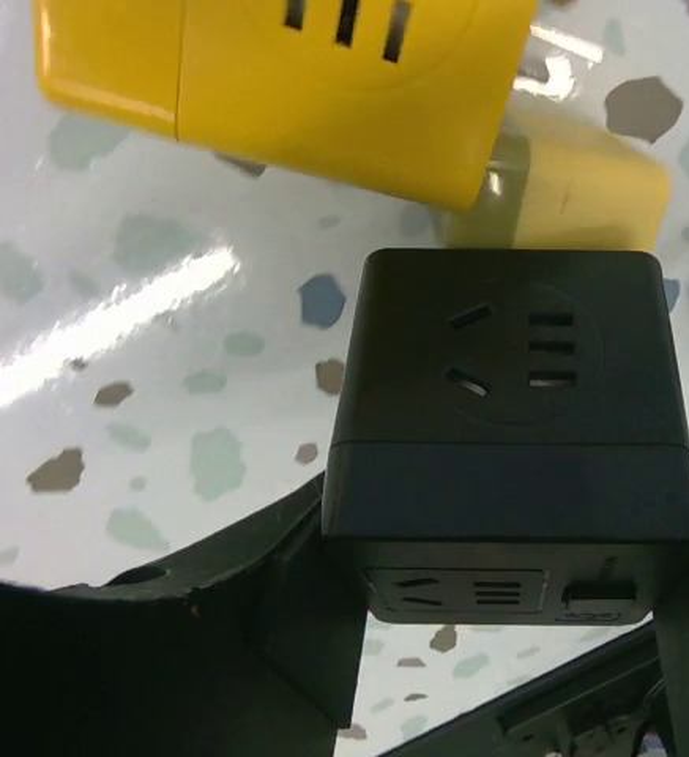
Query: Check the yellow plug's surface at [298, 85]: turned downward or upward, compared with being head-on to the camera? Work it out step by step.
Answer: Normal (right, down, forward): x=0.03, y=0.60, z=-0.80
Result: down
